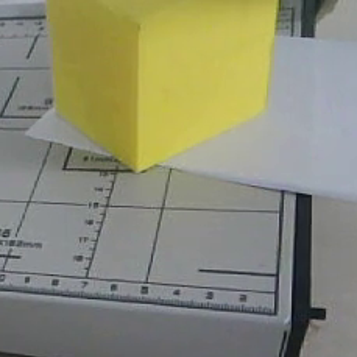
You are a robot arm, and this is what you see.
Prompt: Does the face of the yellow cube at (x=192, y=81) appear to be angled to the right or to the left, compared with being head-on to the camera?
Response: Right

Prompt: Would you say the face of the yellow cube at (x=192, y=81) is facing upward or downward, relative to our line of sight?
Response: Down

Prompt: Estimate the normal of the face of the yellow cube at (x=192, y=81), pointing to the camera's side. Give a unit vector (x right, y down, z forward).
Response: [0.60, 0.50, -0.62]

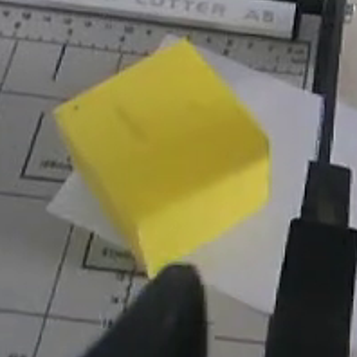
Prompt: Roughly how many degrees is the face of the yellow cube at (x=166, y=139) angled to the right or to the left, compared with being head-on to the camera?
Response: 7° left

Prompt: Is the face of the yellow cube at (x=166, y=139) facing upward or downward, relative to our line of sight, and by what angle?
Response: 28° up

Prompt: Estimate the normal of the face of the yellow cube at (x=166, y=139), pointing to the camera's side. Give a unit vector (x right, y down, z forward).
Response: [-0.09, -0.43, -0.90]

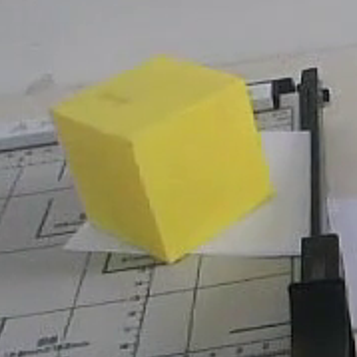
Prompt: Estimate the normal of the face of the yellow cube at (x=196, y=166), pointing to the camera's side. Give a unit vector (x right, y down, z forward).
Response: [0.58, 0.29, -0.76]

